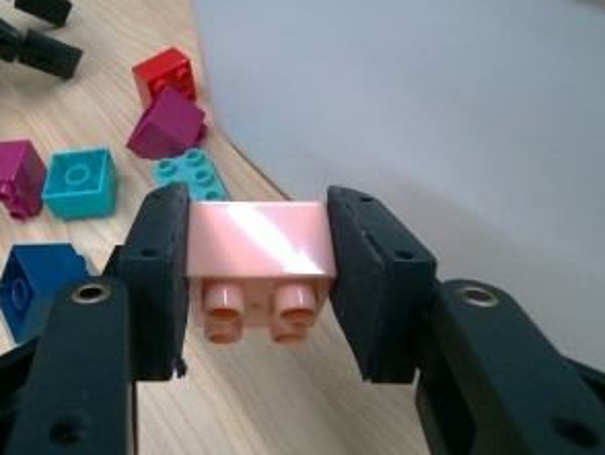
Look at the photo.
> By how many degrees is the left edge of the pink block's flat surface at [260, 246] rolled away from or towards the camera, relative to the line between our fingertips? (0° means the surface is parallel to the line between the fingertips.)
Towards the camera by 1°.
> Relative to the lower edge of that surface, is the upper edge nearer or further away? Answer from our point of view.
Further away.
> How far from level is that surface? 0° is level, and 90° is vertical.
10°.
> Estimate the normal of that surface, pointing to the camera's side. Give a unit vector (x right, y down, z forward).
x=0.19, y=-0.49, z=-0.85
